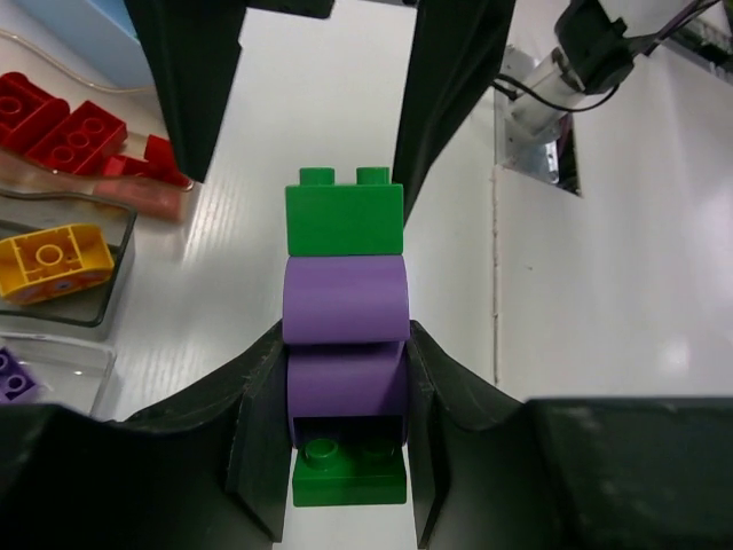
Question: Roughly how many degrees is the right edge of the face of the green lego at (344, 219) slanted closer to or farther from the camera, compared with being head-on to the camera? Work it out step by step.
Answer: Normal (right, down, forward): (0.04, 0.15, -0.99)
Result: 0°.

